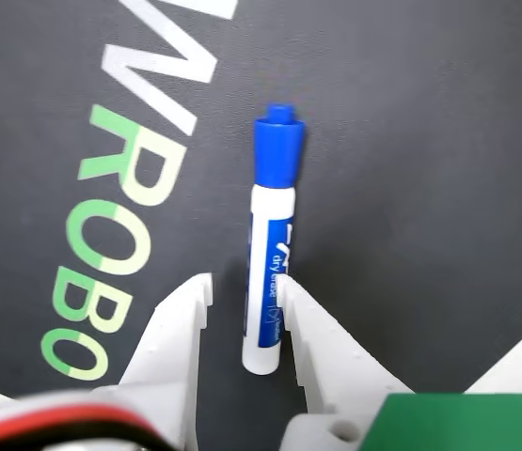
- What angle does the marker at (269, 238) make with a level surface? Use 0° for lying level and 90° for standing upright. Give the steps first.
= Ends: lower (257, 374); upper (282, 104)
Axis, upper to lower (right, down, forward): [-0.07, 0.93, 0.37]
Up: [-0.06, 0.40, -0.92]
Result: 2°.
